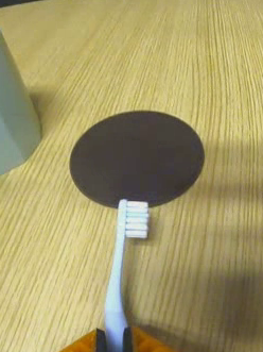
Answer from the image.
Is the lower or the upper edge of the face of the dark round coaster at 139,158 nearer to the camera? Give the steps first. Normal (right, down, forward): x=-0.10, y=-0.60, z=-0.79
Result: The lower edge
